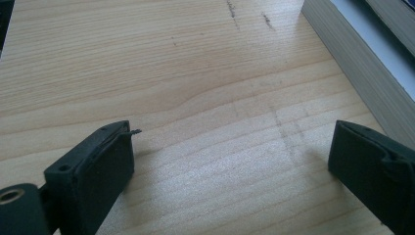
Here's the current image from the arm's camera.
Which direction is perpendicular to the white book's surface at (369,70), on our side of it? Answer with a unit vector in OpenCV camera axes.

[-0.97, 0.20, -0.16]

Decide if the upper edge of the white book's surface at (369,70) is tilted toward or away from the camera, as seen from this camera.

Toward.

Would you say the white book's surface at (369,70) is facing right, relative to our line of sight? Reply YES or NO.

NO

